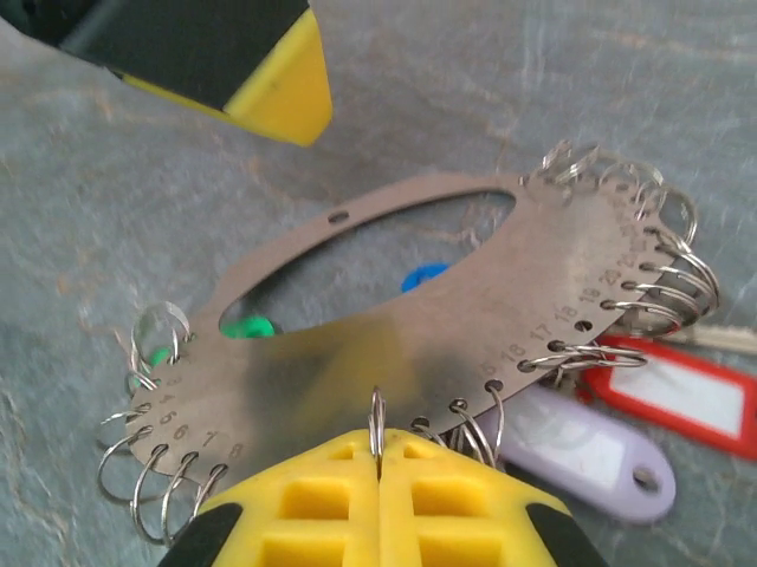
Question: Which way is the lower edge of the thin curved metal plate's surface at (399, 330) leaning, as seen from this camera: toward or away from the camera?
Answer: toward

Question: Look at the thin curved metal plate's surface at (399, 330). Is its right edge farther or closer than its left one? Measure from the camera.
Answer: closer

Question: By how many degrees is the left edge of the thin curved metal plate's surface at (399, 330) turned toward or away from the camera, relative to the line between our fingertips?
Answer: 14° away

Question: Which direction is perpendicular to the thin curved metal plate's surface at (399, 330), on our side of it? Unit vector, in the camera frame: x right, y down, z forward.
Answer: [-0.26, -0.79, -0.56]

